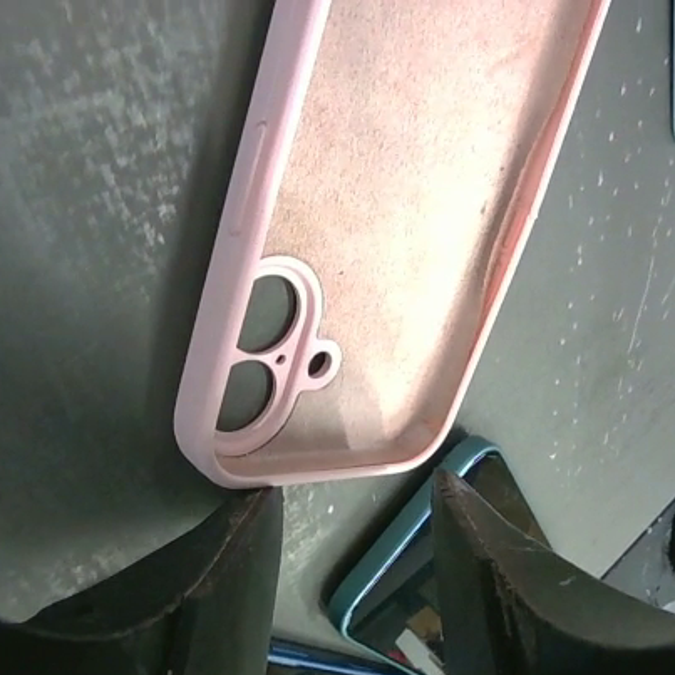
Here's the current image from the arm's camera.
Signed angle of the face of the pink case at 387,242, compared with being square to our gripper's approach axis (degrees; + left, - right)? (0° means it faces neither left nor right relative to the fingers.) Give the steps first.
Normal (right, down, forward): (0.61, 0.35, -0.71)
Fingers: (0.02, -0.70, 0.72)
Result: -41

